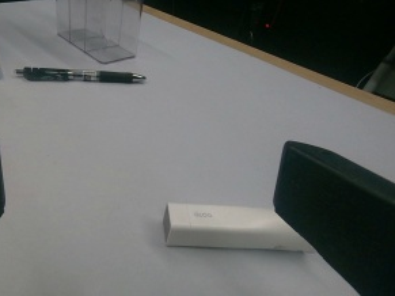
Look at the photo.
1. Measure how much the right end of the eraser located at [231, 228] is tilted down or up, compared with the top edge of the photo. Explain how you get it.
Ends: right [312, 233]; left [163, 223]
Result: down by 4°
